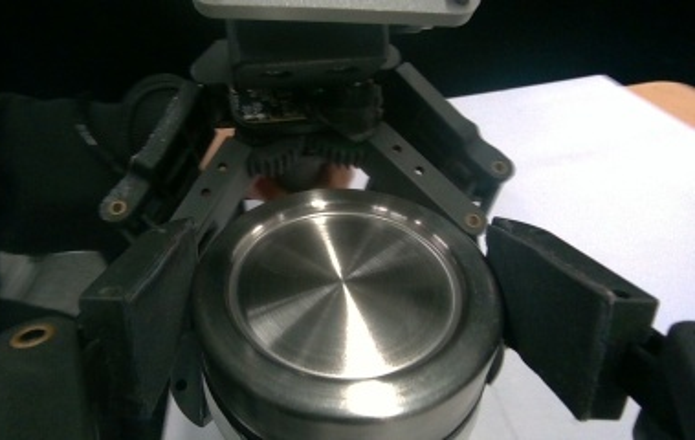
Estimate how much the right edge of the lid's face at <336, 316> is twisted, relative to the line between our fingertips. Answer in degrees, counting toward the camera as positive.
0
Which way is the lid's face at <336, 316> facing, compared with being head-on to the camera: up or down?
up
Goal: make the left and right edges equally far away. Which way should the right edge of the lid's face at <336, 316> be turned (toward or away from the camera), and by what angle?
turn it toward the camera by 4°
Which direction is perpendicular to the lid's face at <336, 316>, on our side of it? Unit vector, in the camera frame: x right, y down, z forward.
x=0.08, y=-0.68, z=-0.73
